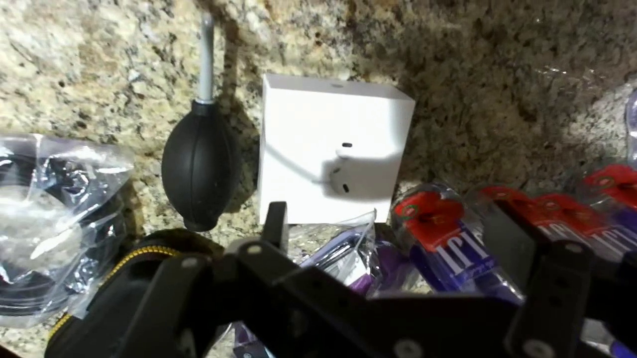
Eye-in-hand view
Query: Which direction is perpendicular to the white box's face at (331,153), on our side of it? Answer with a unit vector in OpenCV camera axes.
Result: x=0.22, y=0.46, z=-0.86
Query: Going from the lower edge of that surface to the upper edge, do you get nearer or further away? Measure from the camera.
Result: nearer
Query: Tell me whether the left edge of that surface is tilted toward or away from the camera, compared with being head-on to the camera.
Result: toward
